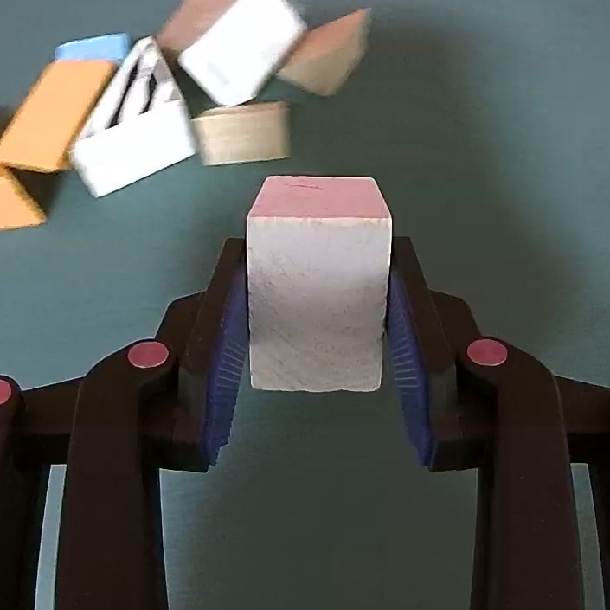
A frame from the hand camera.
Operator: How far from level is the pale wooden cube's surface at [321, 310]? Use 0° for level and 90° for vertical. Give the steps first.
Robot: Normal (right, down, forward): x=-0.10, y=0.49, z=-0.86
Up: x=-0.04, y=-0.32, z=-0.95
Result: 49°
